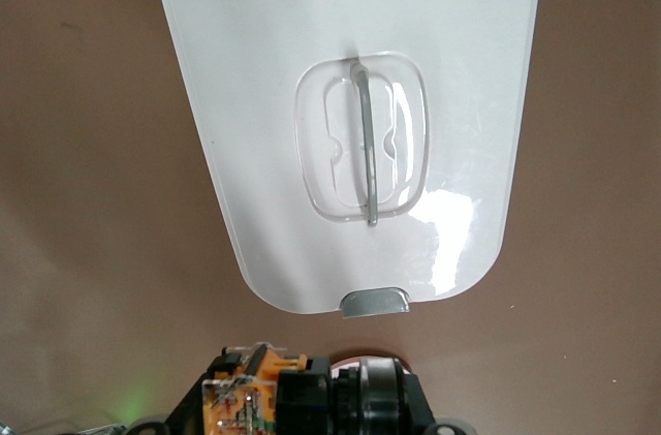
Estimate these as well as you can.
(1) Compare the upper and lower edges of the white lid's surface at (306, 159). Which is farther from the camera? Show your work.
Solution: Normal (right, down, forward): [0.03, 0.47, -0.88]
Result: lower
